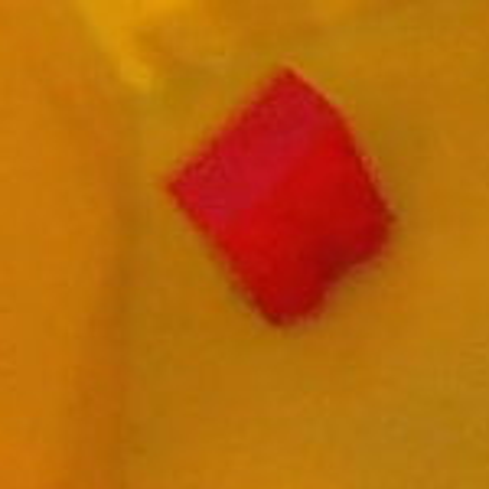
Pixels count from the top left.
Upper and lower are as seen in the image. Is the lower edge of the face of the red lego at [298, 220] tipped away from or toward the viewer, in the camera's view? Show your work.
Normal (right, down, forward): [0.42, 0.50, -0.75]
Result: Away.
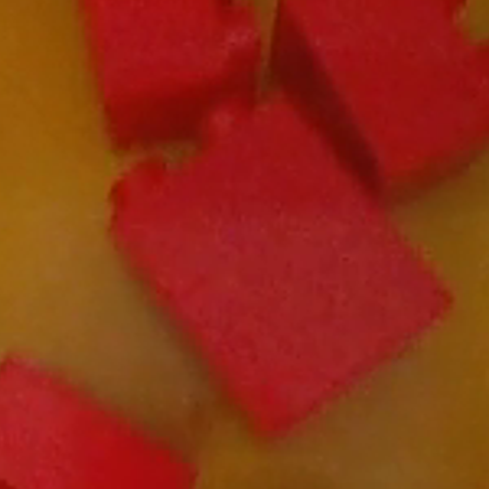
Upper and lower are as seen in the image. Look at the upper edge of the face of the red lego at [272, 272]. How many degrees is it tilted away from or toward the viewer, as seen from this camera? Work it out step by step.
Normal (right, down, forward): [0.04, -0.16, -0.99]
Result: Away by 8 degrees.
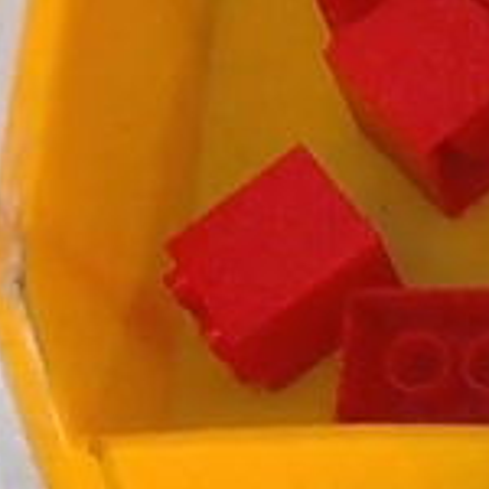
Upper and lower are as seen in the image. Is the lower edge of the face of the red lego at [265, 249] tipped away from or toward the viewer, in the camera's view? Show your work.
Normal (right, down, forward): [-0.30, -0.40, -0.87]
Result: Toward.
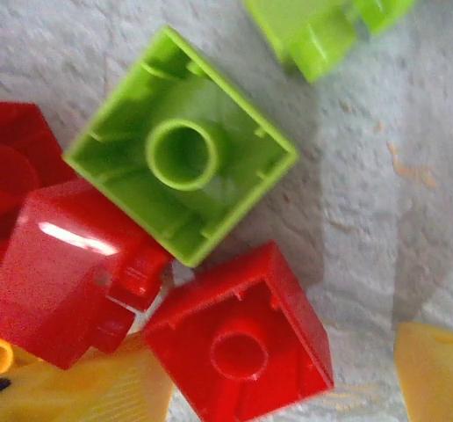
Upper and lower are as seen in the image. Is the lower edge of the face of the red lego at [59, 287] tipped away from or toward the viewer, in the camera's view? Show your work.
Normal (right, down, forward): [0.07, 0.14, -0.99]
Result: Away.
